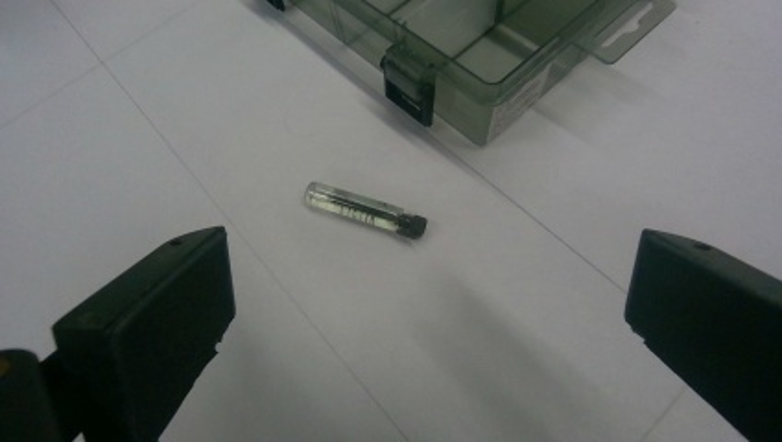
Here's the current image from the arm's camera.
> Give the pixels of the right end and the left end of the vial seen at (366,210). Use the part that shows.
(424,230) and (306,190)
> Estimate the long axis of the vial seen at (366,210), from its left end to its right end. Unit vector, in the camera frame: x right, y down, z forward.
x=0.90, y=0.30, z=-0.30
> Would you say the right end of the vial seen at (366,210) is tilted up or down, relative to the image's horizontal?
Down.
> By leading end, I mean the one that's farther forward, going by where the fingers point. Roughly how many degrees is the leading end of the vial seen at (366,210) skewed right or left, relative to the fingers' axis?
67 deg left.
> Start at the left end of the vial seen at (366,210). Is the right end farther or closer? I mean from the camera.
Closer.
